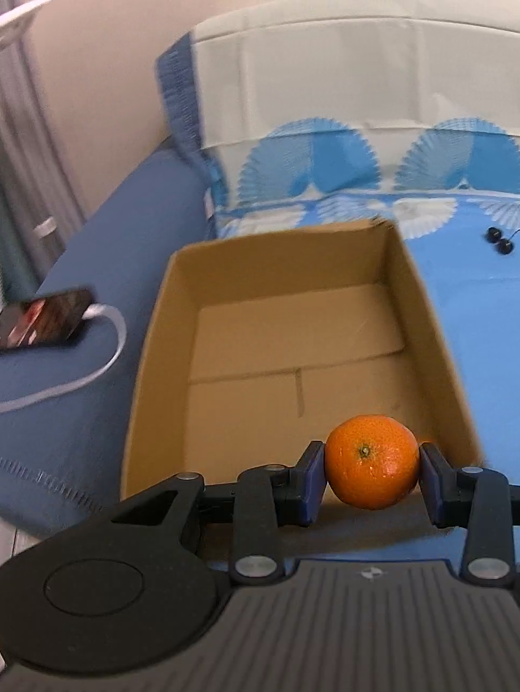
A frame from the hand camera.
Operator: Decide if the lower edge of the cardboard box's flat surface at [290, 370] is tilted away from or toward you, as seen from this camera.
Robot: toward
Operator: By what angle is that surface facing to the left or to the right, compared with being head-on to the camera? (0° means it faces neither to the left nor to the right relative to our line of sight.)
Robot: left by 12 degrees
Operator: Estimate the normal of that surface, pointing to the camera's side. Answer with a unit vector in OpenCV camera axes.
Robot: (-0.22, -0.63, -0.74)
